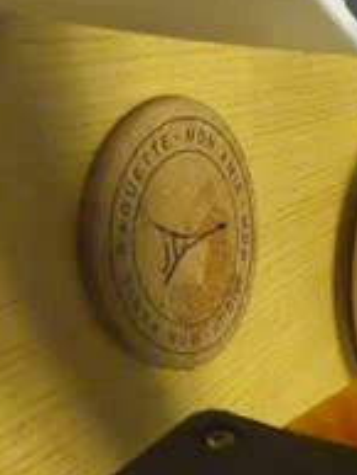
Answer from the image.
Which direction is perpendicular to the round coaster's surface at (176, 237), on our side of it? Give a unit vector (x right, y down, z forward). [0.80, 0.16, -0.57]
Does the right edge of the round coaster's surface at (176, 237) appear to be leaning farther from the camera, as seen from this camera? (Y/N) Y
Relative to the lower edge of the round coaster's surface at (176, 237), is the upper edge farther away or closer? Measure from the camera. Closer
